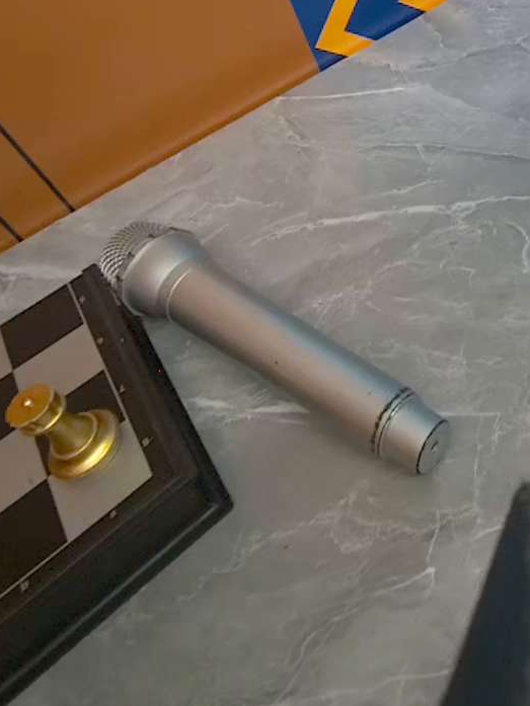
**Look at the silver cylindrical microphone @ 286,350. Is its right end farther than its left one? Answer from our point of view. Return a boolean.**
False

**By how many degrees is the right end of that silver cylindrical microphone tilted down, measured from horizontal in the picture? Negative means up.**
32

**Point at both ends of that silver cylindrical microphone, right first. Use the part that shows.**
445,451 and 111,238

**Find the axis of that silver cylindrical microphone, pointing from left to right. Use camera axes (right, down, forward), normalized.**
(0.67, 0.45, -0.59)

